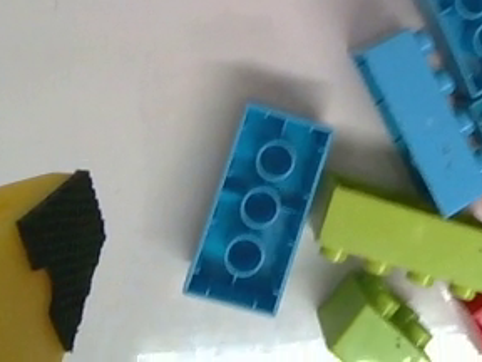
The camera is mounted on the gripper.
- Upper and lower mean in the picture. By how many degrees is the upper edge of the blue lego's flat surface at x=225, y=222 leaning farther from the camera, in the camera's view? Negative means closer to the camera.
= -9
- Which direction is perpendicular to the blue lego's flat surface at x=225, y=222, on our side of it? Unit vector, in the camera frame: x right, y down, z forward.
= (-0.11, 0.10, -0.99)
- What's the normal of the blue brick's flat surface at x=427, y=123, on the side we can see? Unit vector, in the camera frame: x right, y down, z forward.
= (-0.01, 0.20, -0.98)
